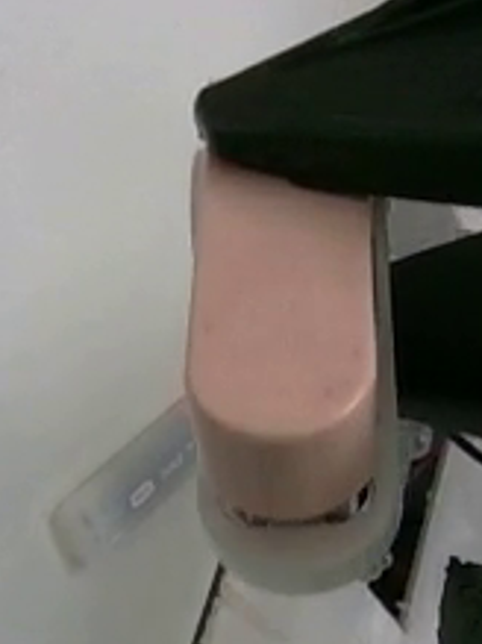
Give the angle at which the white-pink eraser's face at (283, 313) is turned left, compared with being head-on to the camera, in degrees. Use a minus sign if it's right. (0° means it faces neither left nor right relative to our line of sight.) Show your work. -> Normal (right, down, forward): [-0.06, -0.68, -0.73]
Result: 3
